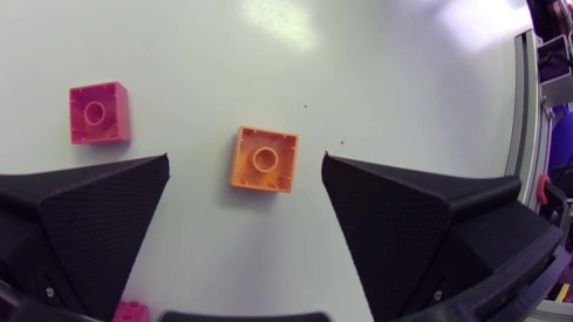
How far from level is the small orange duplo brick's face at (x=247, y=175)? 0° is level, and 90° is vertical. 2°.
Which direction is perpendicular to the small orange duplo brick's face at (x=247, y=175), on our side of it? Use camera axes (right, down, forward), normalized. x=0.25, y=0.02, z=-0.97
